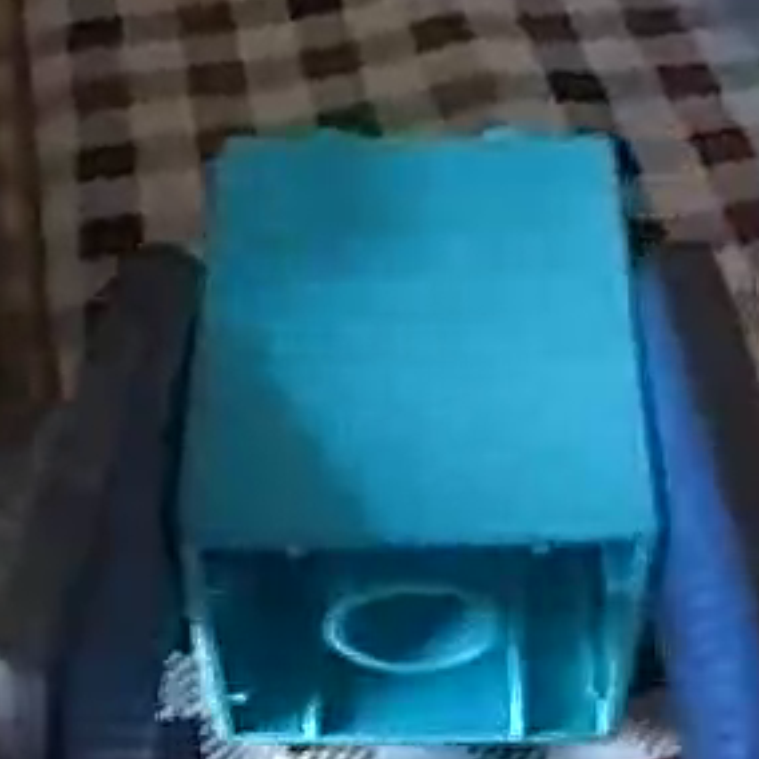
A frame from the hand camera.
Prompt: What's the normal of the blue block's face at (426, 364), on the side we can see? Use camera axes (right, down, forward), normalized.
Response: x=-0.01, y=-0.60, z=-0.80

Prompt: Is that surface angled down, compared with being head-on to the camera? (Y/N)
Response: N

